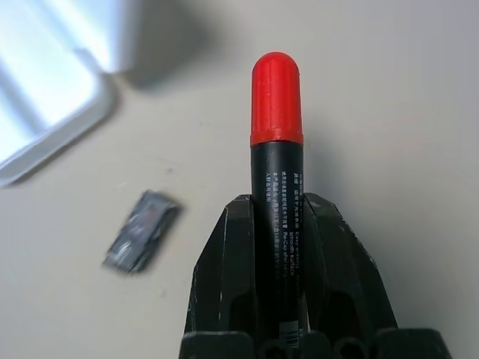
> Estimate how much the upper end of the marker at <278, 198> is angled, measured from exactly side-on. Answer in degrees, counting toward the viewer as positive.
-7
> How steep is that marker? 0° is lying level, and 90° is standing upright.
3 deg
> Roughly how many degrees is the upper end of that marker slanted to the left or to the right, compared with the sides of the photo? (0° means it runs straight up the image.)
2 deg left
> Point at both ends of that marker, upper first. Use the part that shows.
<273, 52> and <283, 348>
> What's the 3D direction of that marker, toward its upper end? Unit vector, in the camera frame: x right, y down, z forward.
x=-0.02, y=-0.99, z=0.16
